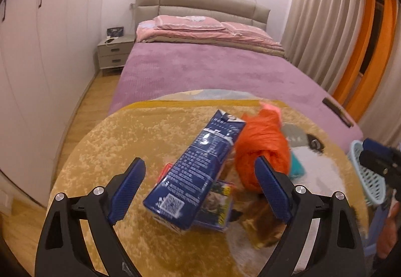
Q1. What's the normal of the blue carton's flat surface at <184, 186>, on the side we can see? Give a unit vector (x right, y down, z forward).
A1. x=0.11, y=-0.63, z=-0.77

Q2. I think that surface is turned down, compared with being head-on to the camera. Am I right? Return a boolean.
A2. False

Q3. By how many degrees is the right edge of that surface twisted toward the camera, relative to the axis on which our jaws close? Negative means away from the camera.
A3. -5

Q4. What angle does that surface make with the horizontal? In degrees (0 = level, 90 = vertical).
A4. 2°

